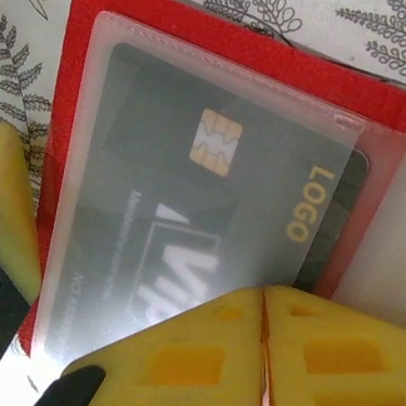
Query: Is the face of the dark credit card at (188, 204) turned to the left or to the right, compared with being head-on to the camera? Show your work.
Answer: Normal (right, down, forward): [-0.53, 0.31, -0.79]
Result: To the left.
